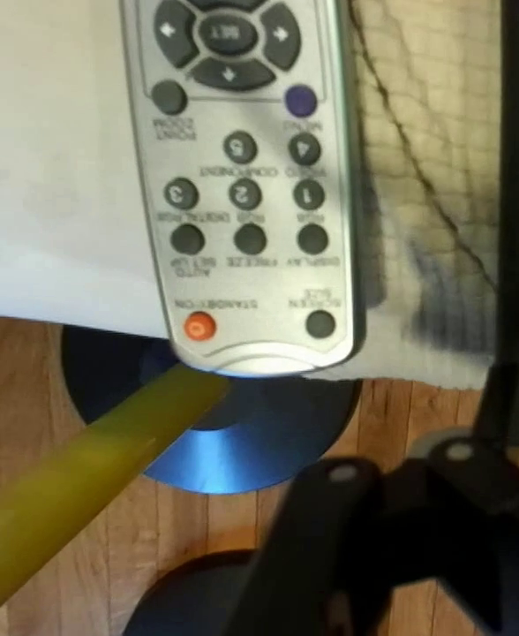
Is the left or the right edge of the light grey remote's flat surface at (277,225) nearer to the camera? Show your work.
Normal (right, down, forward): x=-0.30, y=0.24, z=-0.92
Result: right
